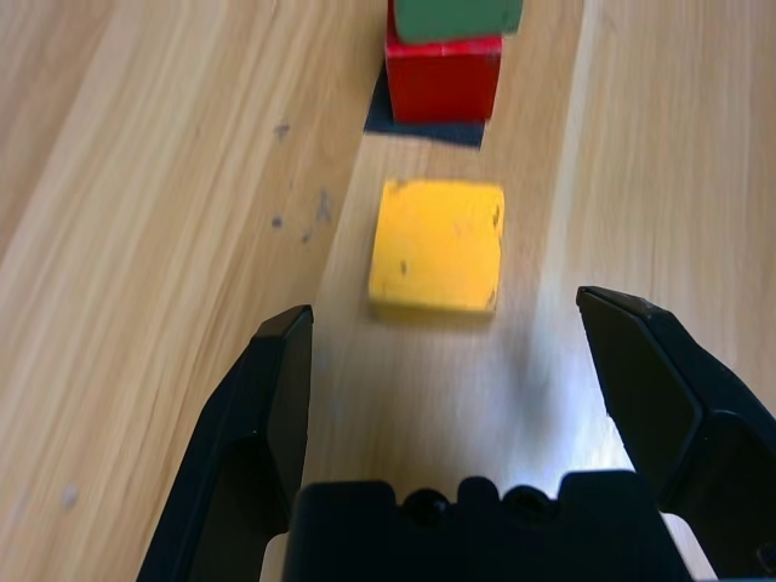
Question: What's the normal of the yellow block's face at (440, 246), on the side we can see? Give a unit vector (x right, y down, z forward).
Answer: (-0.13, -0.21, -0.97)

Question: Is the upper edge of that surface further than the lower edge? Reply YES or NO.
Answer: YES

